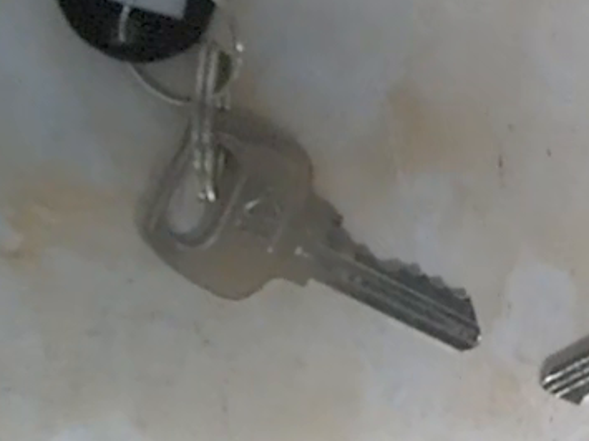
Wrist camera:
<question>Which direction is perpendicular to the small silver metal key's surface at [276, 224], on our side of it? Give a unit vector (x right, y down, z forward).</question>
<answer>x=0.03, y=-0.03, z=-1.00</answer>
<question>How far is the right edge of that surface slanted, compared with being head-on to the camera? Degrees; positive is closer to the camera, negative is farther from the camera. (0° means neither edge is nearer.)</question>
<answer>-1</answer>
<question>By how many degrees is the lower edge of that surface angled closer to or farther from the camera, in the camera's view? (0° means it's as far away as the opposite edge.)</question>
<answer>1° closer to the camera.</answer>
